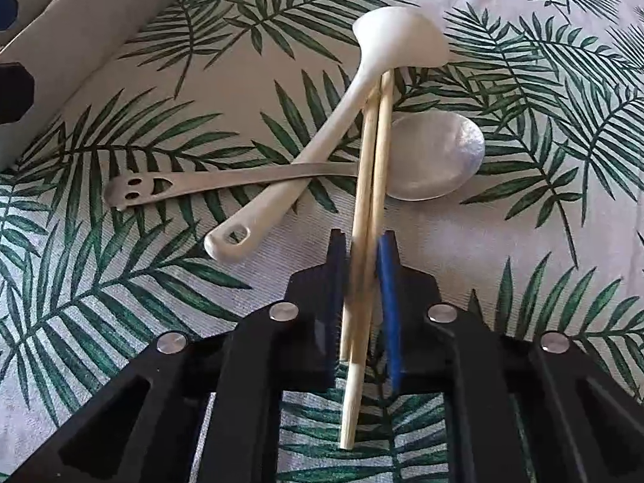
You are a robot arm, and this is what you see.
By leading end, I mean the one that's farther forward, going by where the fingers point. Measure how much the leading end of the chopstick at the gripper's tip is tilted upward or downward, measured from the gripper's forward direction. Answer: Up by 44 degrees
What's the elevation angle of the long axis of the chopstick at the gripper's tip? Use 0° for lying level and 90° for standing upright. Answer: 4 degrees
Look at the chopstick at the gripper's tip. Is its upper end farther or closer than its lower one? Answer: Farther
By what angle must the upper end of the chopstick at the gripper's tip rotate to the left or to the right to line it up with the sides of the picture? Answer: Turn it left by 7 degrees
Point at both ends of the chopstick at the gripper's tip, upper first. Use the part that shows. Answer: 390,70 and 345,449
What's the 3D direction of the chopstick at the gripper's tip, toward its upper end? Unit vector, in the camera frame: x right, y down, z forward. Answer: [0.16, -0.95, 0.28]
